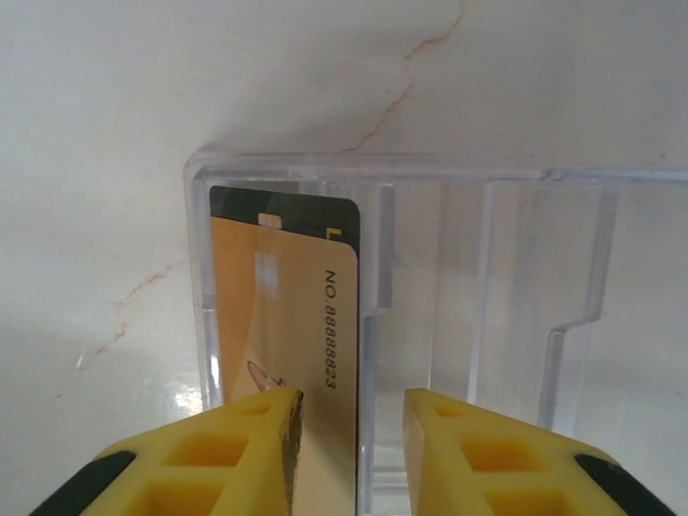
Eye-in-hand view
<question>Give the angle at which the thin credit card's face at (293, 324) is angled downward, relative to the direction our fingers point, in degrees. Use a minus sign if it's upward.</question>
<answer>-14</answer>
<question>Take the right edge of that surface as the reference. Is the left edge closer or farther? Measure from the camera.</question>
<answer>Farther.</answer>
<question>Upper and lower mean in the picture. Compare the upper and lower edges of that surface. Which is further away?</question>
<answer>The lower edge.</answer>
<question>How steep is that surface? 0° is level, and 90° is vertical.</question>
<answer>33°.</answer>
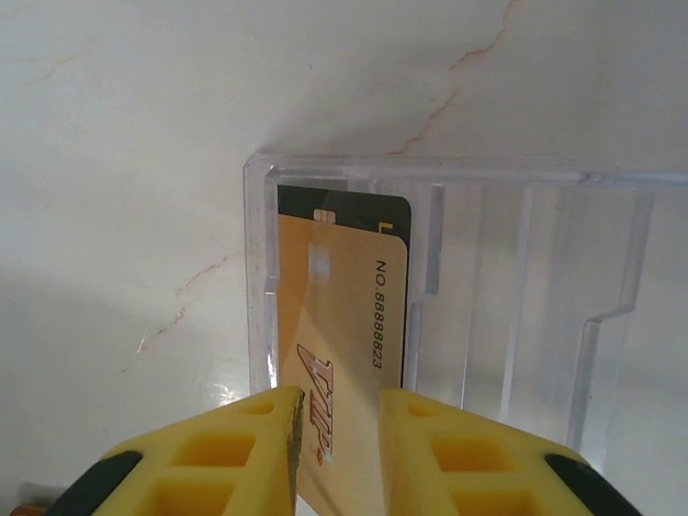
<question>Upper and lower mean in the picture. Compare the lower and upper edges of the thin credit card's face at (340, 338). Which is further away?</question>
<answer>The lower edge.</answer>
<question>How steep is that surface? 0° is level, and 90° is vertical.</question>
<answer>36°.</answer>
